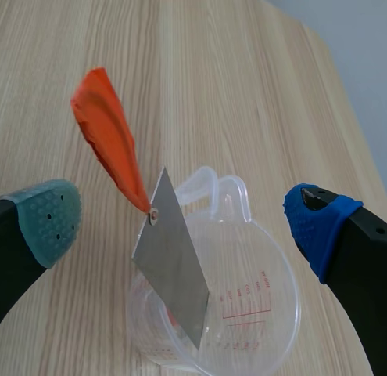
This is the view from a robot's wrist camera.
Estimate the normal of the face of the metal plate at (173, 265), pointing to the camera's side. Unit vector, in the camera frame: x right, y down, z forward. x=0.96, y=0.07, z=-0.27
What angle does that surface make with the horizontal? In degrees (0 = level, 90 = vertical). 51 degrees.
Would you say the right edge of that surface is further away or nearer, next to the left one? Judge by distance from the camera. Further away.
